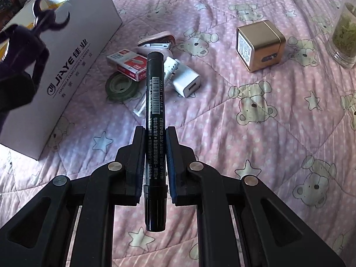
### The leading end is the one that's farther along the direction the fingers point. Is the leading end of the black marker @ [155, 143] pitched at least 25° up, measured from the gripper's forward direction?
Yes

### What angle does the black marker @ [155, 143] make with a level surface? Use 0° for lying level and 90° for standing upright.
7°

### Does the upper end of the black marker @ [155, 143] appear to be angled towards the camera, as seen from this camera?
No

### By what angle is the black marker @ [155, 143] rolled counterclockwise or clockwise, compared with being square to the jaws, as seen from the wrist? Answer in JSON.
{"direction": "none", "degrees": 0}

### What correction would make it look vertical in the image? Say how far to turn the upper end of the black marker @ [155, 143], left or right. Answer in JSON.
{"turn": "none", "degrees": 0}

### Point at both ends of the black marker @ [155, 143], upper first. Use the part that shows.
[155, 52] and [155, 232]

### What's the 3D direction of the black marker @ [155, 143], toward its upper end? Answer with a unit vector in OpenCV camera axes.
x=-0.04, y=-0.98, z=0.21

